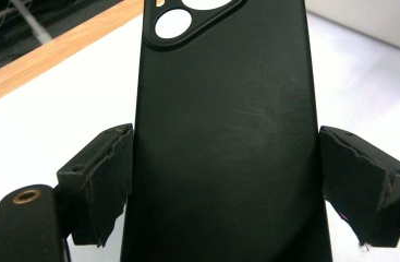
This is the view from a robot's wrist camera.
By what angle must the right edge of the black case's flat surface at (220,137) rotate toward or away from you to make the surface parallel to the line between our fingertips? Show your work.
Normal (right, down, forward): [-0.04, -0.29, -0.96]
Line between the fingertips: [1.00, 0.00, -0.01]
Result: turn it 1 degree away from me
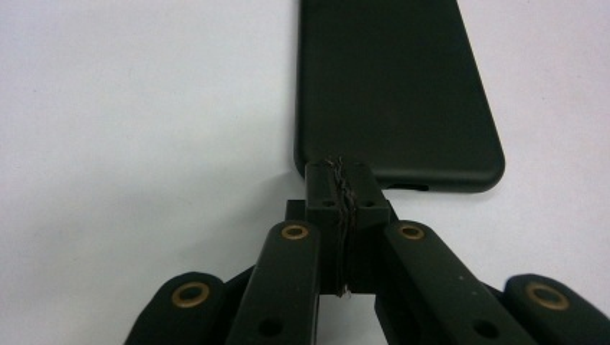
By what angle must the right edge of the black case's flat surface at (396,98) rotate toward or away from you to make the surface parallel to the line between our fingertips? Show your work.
Normal (right, down, forward): [0.06, -0.42, -0.90]
Line between the fingertips: [1.00, 0.00, 0.00]
Result: turn it 3 degrees toward me
